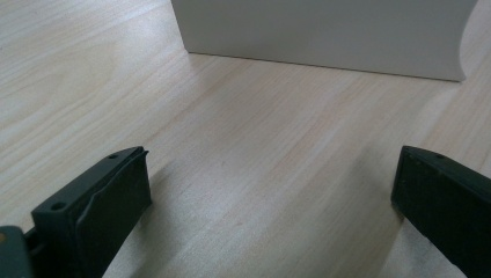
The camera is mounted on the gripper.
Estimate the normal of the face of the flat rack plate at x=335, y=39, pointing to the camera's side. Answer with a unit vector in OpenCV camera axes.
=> (-0.15, 0.83, -0.53)
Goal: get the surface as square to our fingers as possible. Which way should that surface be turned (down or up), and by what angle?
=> turn it up by 40 deg
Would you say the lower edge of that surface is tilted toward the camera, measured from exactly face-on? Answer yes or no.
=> no
